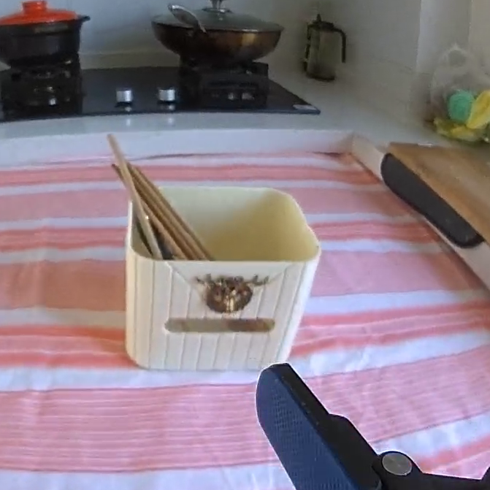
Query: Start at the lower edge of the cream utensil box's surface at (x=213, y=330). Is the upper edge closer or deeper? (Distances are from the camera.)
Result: closer
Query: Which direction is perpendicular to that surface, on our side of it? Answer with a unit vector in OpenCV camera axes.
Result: [0.17, 0.56, -0.81]
